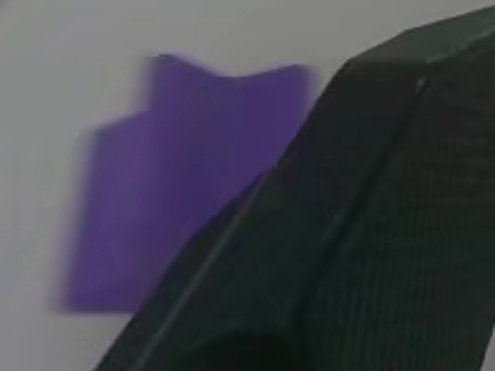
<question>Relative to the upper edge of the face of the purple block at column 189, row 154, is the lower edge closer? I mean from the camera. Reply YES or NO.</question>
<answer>YES</answer>
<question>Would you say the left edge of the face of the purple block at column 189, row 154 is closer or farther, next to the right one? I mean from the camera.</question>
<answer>closer</answer>
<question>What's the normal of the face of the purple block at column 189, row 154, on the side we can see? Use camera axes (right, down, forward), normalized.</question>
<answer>(0.21, -0.24, -0.95)</answer>
